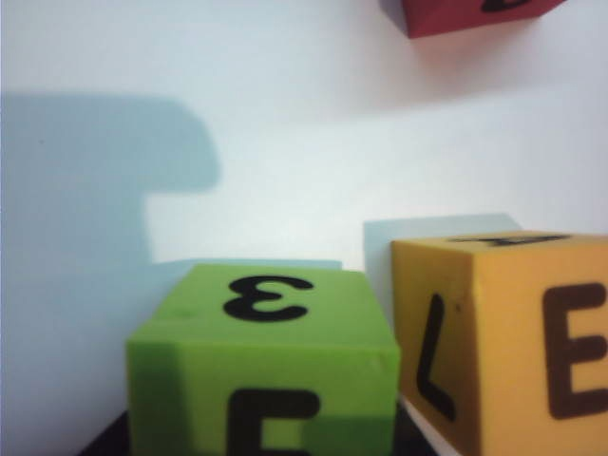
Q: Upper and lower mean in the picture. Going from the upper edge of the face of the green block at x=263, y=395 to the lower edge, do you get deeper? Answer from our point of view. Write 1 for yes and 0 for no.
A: 1
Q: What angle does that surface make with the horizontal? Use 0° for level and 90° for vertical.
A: 12 degrees
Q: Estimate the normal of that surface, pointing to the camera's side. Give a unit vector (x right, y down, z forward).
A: x=0.03, y=0.17, z=-0.98
